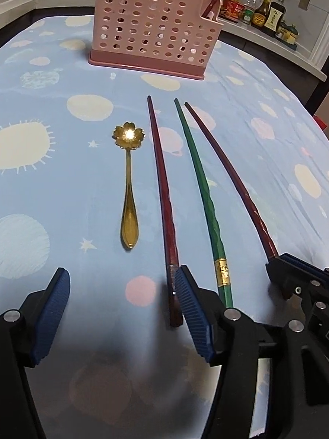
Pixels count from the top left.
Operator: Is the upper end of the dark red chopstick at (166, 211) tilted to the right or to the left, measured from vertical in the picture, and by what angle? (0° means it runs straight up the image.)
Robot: Left by 6 degrees
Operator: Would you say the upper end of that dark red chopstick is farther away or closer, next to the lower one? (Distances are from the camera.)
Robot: Farther away
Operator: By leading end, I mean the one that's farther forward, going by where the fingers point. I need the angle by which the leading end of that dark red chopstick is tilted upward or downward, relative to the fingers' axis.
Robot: Up by 43 degrees
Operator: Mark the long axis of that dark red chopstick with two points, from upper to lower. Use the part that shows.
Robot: (149, 95) and (175, 327)
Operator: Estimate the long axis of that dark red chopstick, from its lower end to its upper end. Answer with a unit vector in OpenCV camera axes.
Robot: x=-0.09, y=-0.87, z=0.48
